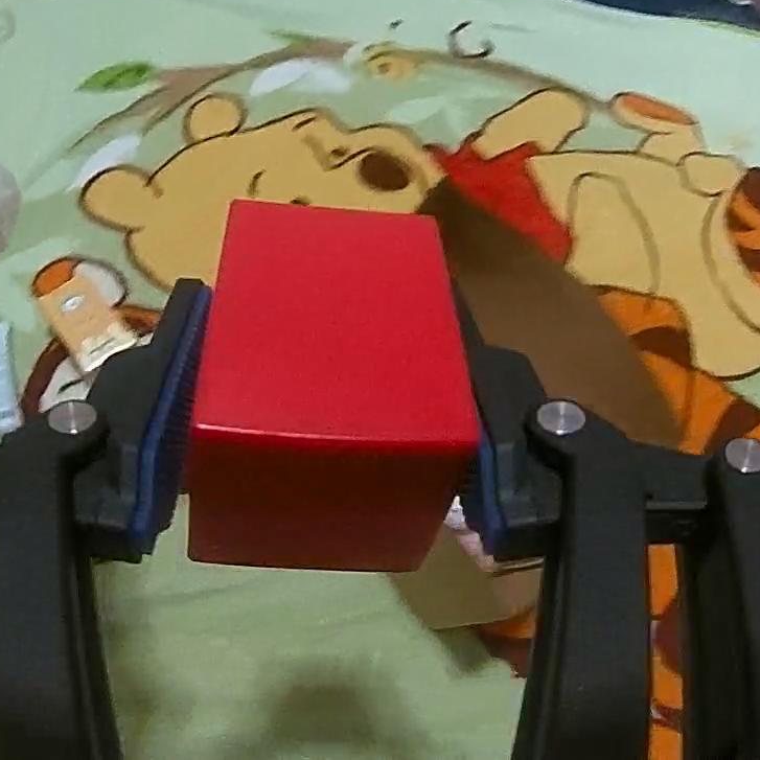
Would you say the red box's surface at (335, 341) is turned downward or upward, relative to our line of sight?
up
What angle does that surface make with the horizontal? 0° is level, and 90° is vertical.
10°
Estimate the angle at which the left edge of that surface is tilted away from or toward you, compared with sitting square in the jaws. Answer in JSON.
{"direction": "toward", "degrees": 4}
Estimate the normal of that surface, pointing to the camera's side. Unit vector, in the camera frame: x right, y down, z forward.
(0.15, -0.60, -0.79)
